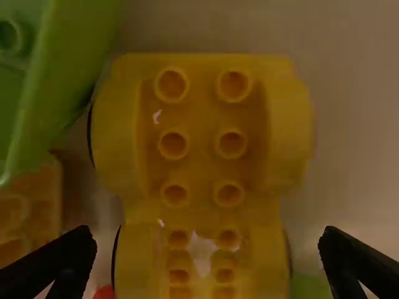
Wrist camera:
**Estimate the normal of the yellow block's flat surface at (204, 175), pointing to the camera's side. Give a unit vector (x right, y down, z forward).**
[0.00, 0.29, -0.96]

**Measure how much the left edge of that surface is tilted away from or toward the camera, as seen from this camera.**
toward the camera by 1°

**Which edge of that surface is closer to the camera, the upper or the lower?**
the upper edge

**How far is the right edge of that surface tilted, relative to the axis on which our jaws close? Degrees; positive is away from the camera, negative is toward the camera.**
1

